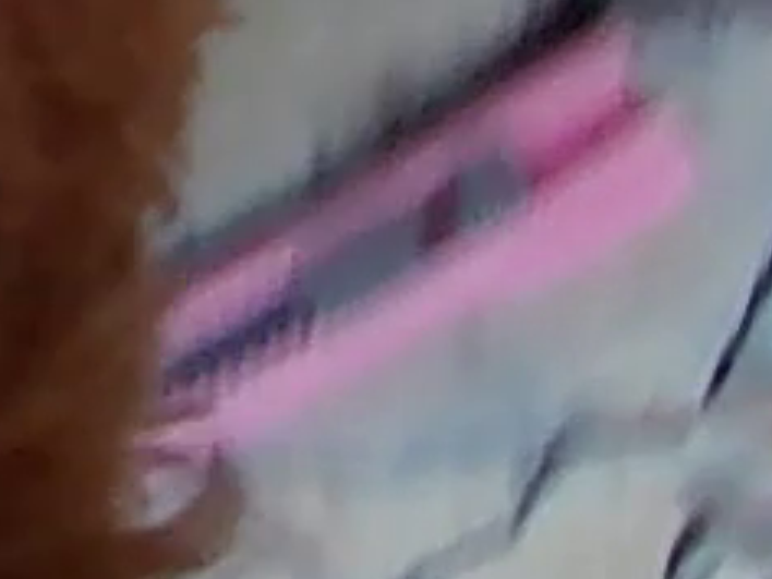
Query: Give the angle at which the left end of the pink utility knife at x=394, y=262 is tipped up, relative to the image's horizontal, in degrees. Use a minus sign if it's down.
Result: -30
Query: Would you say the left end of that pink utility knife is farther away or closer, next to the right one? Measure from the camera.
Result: closer
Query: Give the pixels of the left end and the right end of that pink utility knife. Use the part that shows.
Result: x=118, y=410 and x=658, y=98
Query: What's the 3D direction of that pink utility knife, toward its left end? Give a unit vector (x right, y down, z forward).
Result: (-0.86, 0.45, -0.24)
